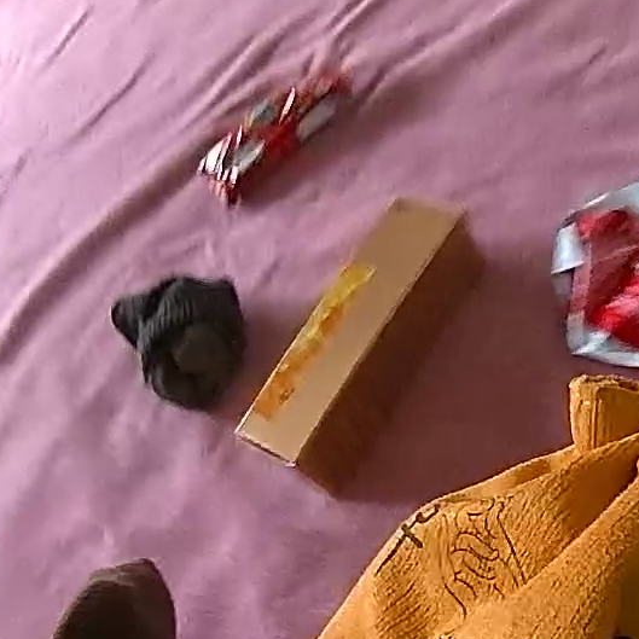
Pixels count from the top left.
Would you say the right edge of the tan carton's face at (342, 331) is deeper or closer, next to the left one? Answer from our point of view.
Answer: Closer.
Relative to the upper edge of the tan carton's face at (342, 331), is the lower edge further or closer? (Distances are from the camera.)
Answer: Closer.
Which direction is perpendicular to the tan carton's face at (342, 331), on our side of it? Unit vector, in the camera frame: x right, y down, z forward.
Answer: [-0.45, -0.52, -0.73]
